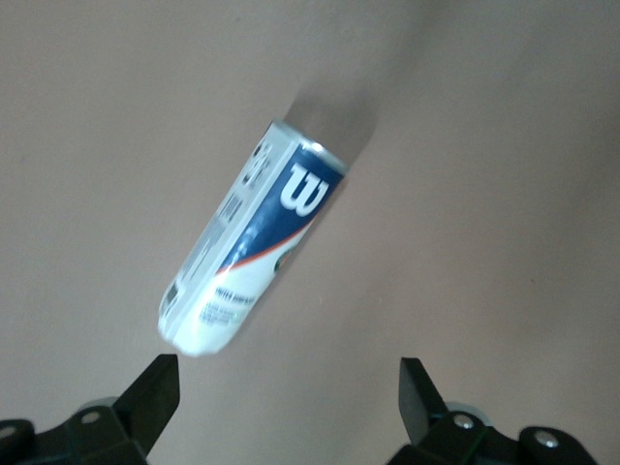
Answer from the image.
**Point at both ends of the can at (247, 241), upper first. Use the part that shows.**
(314, 140) and (175, 348)

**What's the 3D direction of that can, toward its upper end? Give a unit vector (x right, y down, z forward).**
x=0.57, y=-0.80, z=-0.21

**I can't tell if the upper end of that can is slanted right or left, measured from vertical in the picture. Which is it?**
right

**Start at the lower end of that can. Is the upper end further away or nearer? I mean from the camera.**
nearer

